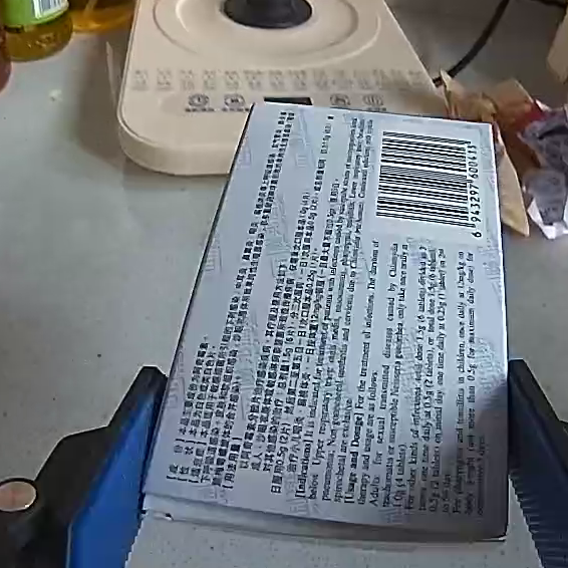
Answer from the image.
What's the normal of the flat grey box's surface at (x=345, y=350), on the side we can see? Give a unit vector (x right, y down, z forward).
[-0.03, -0.53, -0.85]

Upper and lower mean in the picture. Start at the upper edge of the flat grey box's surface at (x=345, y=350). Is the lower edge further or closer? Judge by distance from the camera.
Closer.

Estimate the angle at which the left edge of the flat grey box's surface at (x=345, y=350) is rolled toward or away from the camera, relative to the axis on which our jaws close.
Toward by 1 degree.

